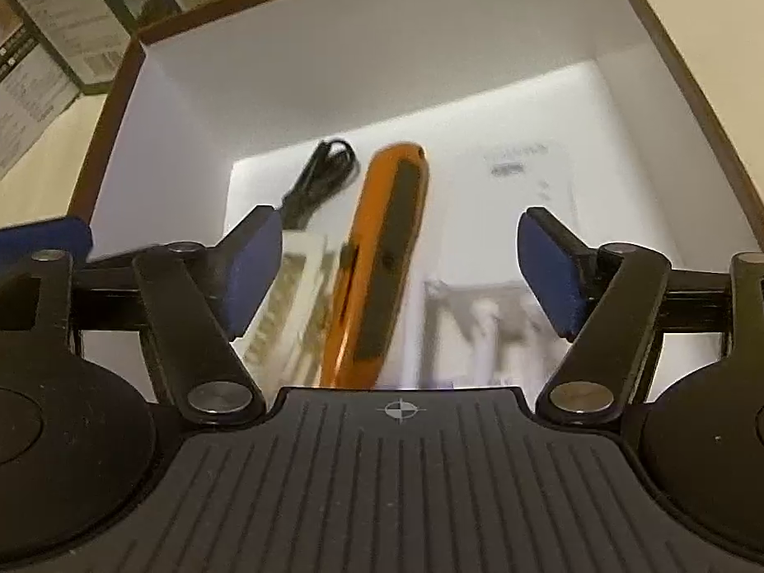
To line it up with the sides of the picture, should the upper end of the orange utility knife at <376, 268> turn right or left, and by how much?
turn it left by 12°

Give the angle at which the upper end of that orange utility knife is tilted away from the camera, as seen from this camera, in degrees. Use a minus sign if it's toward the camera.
21

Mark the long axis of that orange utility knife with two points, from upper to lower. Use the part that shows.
<404, 141> and <348, 393>

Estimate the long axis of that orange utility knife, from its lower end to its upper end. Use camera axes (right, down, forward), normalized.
x=0.20, y=-0.93, z=0.31

